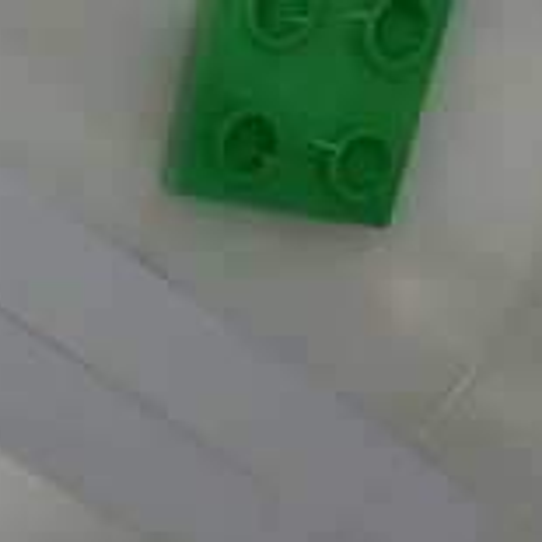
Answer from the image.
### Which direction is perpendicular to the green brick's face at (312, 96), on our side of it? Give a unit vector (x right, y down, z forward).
(0.21, 0.16, -0.96)

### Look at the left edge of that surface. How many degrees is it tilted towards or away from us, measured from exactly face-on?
13 degrees towards us

